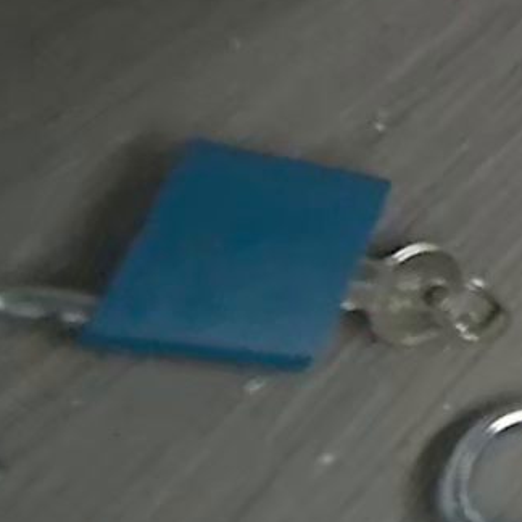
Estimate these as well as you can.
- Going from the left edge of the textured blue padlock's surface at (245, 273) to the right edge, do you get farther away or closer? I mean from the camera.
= Farther away.
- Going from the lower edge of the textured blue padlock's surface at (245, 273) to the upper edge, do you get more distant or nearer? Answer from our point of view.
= More distant.
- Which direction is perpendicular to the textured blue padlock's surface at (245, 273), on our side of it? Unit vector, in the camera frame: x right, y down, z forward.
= [0.16, -0.25, -0.95]
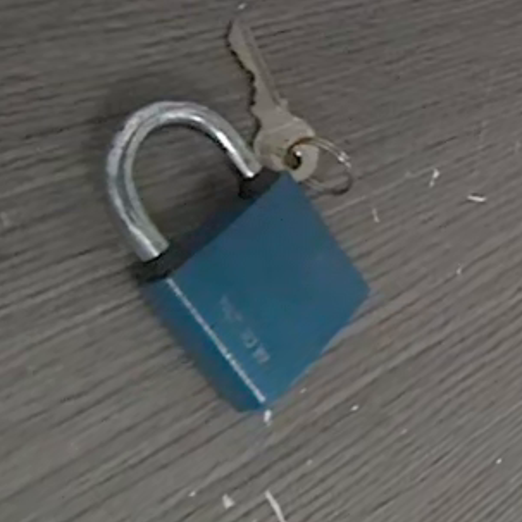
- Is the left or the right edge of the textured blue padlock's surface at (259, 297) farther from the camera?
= Right.
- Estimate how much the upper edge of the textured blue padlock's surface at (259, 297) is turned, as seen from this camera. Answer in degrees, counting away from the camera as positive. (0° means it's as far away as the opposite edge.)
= 7
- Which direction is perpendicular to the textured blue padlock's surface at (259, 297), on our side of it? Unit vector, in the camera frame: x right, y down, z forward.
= [0.56, -0.12, -0.82]
